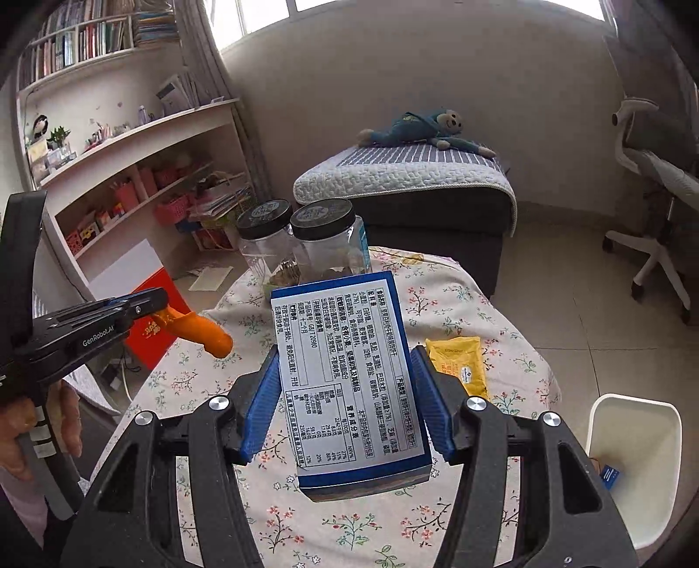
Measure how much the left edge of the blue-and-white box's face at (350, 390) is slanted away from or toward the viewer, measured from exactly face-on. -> away by 1 degree
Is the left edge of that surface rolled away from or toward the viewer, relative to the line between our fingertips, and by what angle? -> away by 1 degree
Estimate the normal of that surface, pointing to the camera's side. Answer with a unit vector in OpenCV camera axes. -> x=-0.02, y=-0.43, z=-0.90
